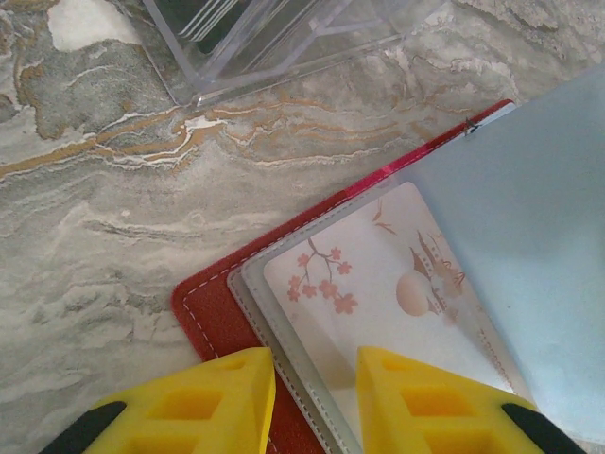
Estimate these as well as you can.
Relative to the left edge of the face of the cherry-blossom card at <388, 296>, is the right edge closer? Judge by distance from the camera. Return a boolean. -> false
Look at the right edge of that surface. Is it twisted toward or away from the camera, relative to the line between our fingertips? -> away
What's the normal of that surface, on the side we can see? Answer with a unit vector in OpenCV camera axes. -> [0.27, -0.19, -0.94]
